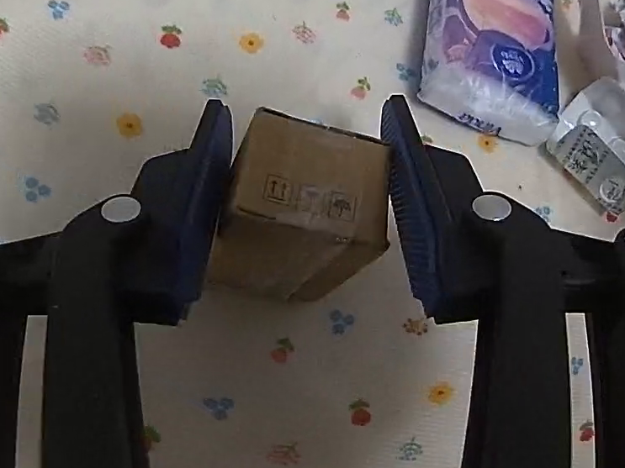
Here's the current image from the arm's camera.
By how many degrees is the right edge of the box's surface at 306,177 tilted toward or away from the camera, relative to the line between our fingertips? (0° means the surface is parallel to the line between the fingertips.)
Away from the camera by 12 degrees

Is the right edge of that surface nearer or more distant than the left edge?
More distant

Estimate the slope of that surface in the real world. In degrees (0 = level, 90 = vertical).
6 degrees

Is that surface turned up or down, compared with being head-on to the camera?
Up

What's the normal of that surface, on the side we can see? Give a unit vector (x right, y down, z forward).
x=0.24, y=-0.26, z=-0.93

